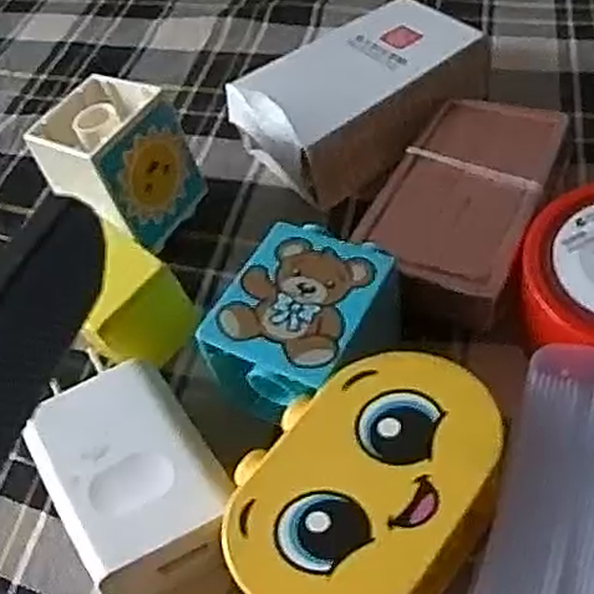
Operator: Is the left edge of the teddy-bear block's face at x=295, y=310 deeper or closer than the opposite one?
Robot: Deeper
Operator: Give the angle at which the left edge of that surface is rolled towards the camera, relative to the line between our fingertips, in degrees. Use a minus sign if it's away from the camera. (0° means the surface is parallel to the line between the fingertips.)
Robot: -3
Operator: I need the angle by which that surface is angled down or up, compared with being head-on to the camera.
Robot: 35° up
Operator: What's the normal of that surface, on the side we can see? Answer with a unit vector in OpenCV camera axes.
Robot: [-0.14, -0.59, -0.80]
